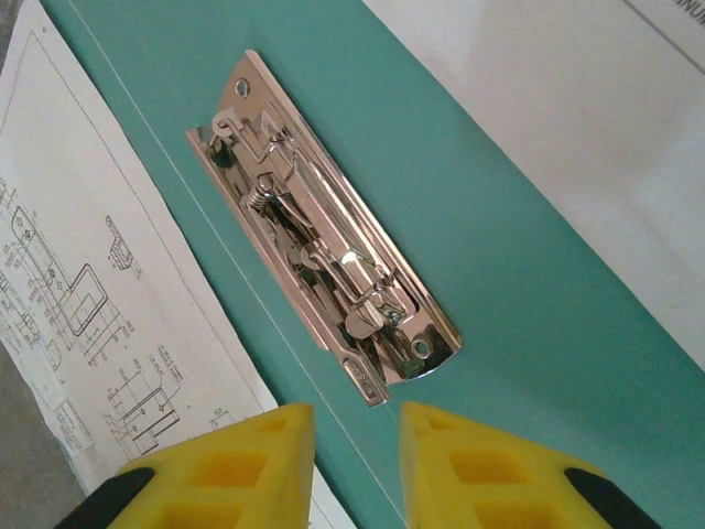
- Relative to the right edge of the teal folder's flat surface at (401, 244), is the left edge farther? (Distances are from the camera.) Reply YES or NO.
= YES
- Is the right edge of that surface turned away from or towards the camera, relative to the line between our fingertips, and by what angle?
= Towards the camera by 33 deg
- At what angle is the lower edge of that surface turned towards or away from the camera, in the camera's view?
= Away from the camera by 13 deg
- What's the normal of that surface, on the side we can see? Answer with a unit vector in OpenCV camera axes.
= (-0.55, 0.24, -0.80)
